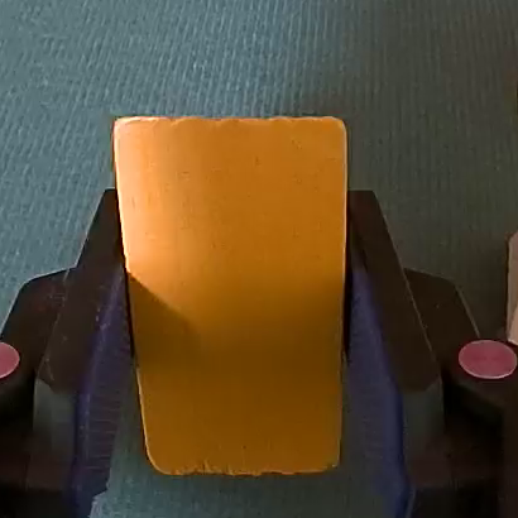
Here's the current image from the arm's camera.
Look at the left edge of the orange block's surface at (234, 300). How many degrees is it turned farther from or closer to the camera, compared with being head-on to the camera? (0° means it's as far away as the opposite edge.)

2° farther

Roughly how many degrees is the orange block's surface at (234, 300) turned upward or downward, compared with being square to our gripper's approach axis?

6° up

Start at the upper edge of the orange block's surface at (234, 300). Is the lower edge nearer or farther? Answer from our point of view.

farther

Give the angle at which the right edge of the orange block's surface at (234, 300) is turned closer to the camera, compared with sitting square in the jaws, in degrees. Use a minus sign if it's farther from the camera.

2

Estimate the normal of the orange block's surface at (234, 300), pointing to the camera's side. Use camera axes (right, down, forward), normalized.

x=-0.01, y=0.47, z=-0.88

